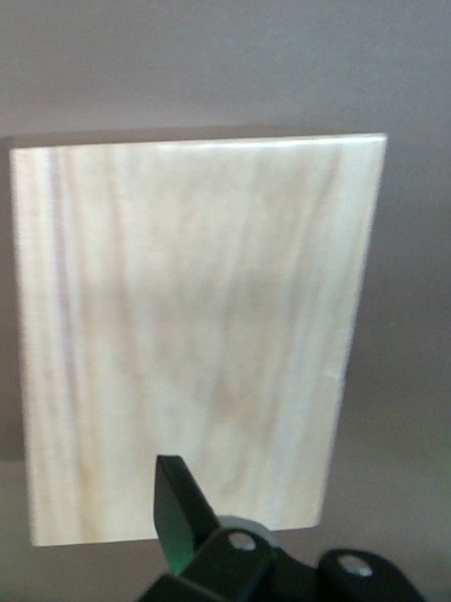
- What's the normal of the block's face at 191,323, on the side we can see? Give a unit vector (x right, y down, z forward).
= [0.37, 0.34, -0.86]
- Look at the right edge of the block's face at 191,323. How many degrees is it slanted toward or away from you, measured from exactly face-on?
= Away from me by 20°.
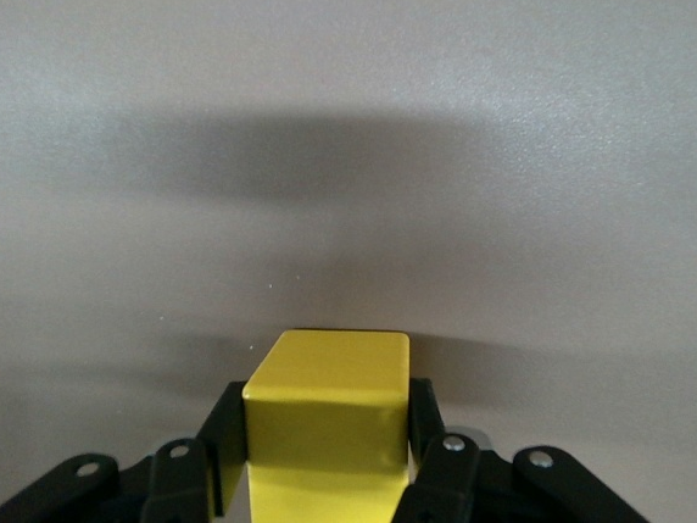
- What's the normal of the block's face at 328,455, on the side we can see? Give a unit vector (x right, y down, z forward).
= [-0.14, 0.24, -0.96]
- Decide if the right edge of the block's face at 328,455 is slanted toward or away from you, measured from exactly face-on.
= Toward me.
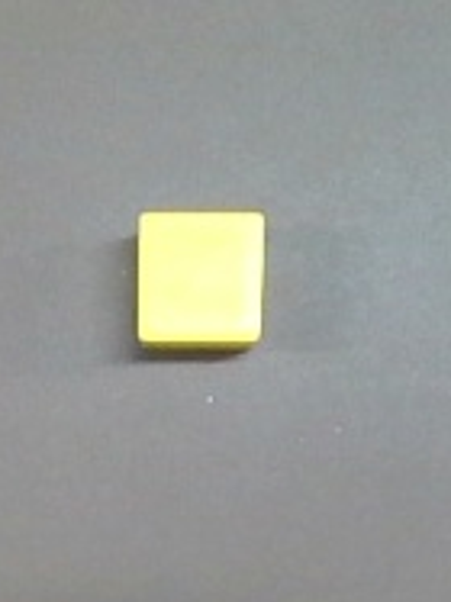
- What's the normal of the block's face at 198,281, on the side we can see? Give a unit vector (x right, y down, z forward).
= [0.02, -0.09, -1.00]
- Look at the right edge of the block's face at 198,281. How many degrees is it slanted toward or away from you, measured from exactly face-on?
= 0°.
